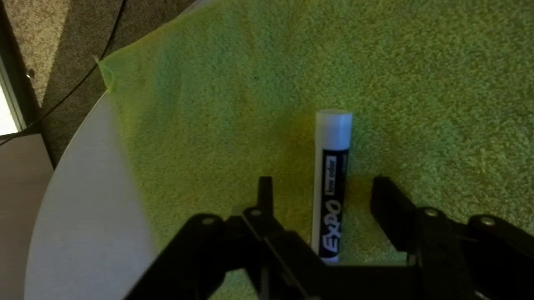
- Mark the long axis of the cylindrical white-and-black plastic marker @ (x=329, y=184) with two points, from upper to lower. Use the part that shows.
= (x=334, y=109) and (x=324, y=262)
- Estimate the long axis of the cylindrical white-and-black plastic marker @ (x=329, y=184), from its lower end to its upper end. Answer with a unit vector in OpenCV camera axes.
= x=0.00, y=-0.96, z=-0.29
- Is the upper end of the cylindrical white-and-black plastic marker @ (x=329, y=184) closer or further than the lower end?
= Closer
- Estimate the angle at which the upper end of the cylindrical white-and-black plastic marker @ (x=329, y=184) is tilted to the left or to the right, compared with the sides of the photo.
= 4 degrees to the right
